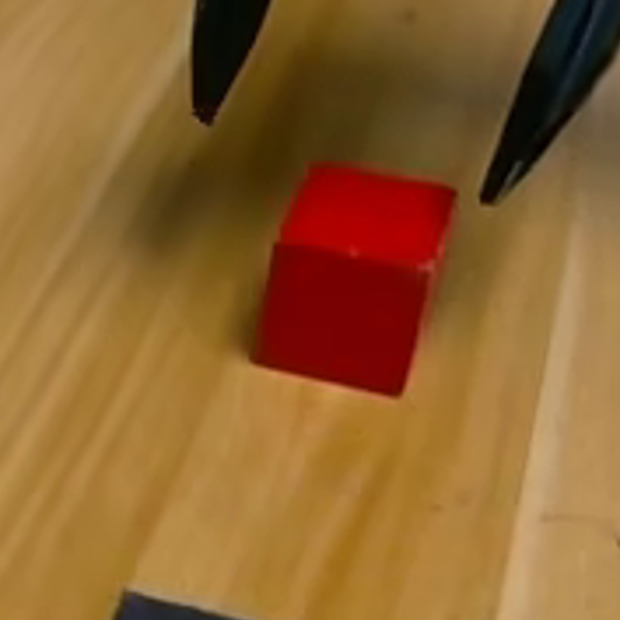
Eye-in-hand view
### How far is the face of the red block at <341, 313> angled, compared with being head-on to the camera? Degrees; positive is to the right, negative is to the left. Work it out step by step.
Normal (right, down, forward): x=-0.22, y=0.48, z=-0.85
Result: -13

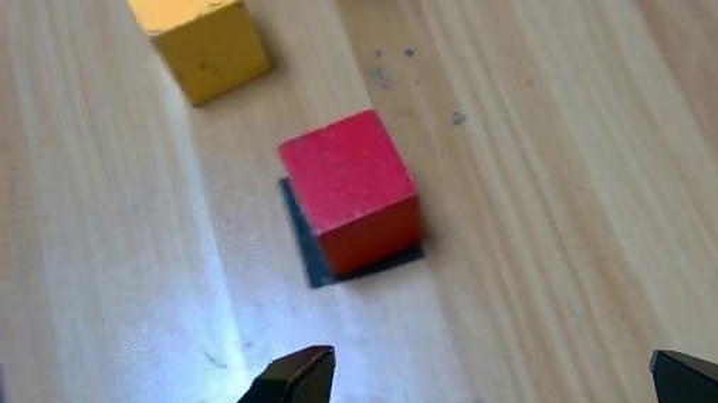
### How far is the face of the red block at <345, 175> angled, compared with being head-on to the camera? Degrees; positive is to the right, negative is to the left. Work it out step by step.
Normal (right, down, forward): x=-0.13, y=-0.48, z=-0.87
Result: -10

